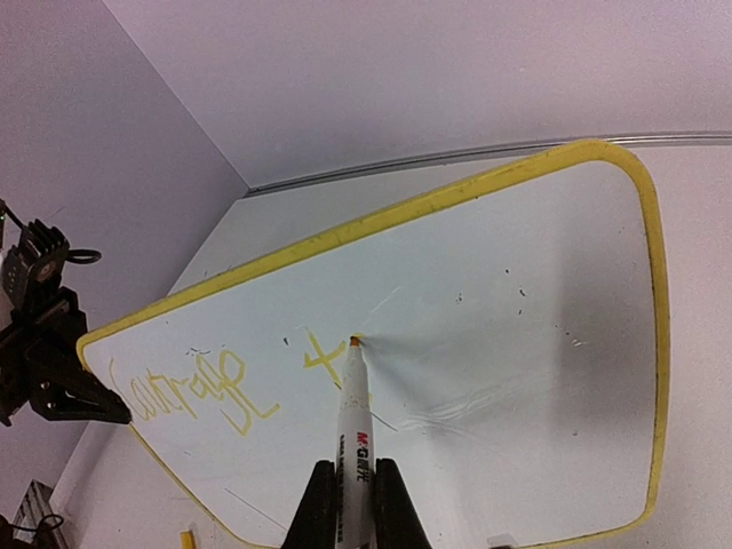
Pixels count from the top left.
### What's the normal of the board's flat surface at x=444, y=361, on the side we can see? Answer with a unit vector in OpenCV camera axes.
(-0.24, 0.41, -0.88)

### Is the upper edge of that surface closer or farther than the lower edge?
Closer.

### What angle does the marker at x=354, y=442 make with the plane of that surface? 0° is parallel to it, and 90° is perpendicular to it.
74°.

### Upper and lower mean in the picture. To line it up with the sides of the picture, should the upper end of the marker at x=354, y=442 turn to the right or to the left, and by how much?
0°.

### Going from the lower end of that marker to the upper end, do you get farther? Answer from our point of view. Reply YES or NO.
YES

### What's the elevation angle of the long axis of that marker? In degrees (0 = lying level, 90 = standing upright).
20°.

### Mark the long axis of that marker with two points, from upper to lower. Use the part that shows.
x=355, y=336 and x=354, y=548

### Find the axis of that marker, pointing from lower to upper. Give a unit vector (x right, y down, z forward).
(-0.02, -0.36, 0.93)

